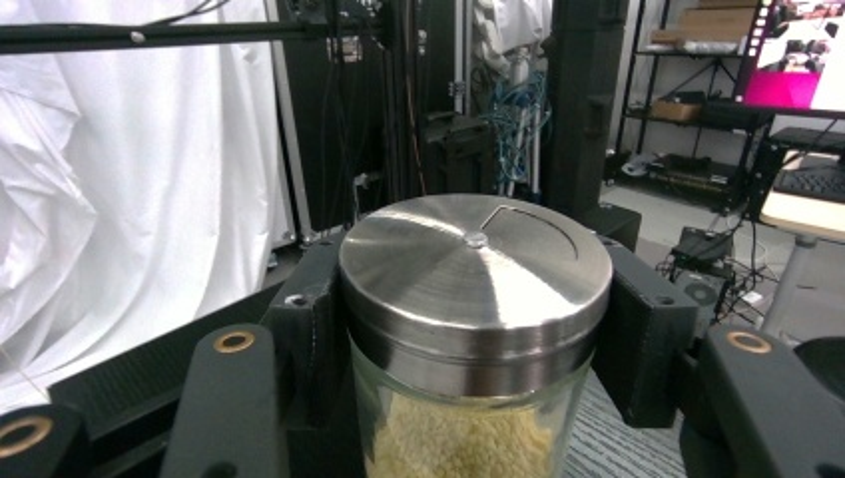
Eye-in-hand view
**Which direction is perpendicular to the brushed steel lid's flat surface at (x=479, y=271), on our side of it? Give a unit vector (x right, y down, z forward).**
(0.01, -0.86, -0.51)

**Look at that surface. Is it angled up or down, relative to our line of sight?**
up

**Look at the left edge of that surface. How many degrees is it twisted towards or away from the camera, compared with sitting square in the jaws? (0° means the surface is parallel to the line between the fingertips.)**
0°

